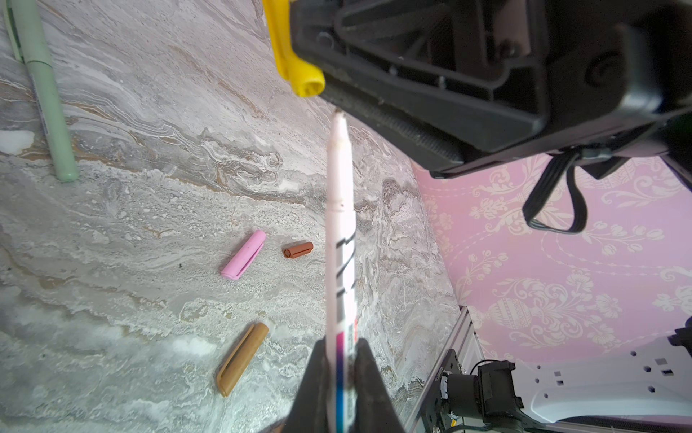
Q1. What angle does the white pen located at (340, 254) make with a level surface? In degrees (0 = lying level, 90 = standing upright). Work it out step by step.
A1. Ends: lower (342, 432); upper (338, 108)
Axis, upper to lower (right, down, forward): [0.01, 1.00, -0.03]
Up: [0.75, -0.30, -0.59]
Result: 16°

